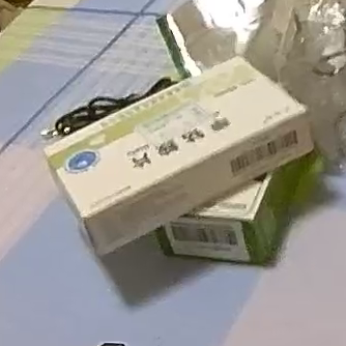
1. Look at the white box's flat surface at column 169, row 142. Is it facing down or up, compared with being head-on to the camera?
up
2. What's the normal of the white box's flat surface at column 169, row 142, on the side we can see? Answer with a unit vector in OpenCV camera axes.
(-0.25, -0.76, -0.59)
